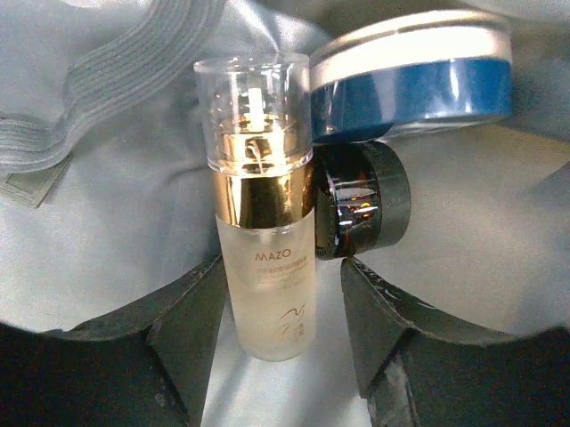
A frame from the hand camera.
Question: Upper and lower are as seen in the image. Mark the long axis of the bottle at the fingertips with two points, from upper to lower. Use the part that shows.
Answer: <248, 55> and <282, 360>

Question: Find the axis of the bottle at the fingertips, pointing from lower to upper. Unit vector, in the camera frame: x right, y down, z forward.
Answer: [-0.07, -0.89, -0.45]

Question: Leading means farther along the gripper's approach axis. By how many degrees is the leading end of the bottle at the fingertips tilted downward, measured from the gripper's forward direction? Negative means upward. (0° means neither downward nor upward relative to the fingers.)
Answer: -68

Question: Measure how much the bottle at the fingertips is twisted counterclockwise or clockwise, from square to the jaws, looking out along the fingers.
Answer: 5° counterclockwise

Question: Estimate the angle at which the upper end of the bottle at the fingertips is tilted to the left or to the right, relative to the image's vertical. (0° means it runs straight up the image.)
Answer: 6° to the left

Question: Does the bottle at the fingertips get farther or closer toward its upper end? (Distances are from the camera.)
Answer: Closer

